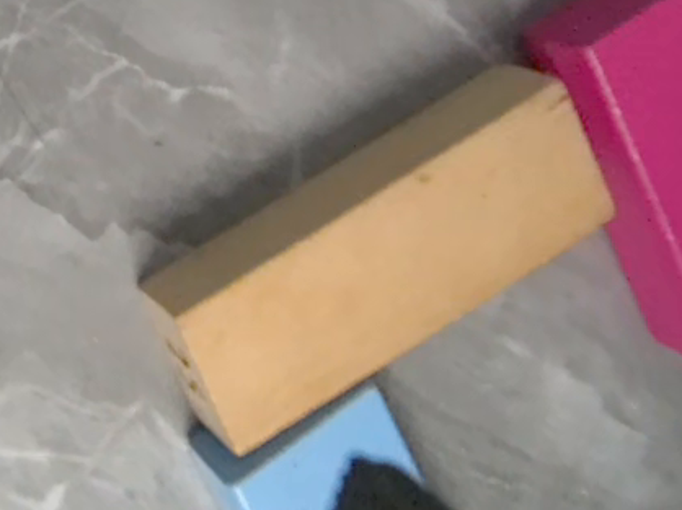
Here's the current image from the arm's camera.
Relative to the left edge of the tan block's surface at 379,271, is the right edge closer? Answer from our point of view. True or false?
false
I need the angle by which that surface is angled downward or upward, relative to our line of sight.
downward by 19°
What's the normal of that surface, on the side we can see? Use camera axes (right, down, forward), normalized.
[0.53, 0.27, -0.81]
